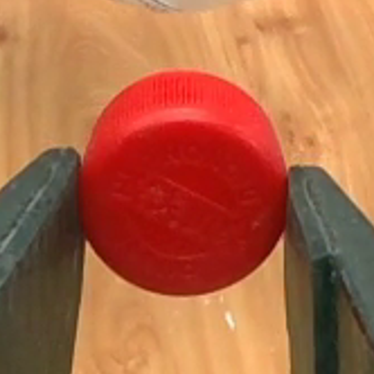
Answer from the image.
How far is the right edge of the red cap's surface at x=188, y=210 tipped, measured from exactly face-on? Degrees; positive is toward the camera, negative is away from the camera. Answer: 1
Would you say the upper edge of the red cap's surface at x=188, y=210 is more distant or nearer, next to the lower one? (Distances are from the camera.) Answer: Nearer
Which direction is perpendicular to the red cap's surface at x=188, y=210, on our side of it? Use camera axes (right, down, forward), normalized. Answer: [-0.02, 0.47, -0.88]
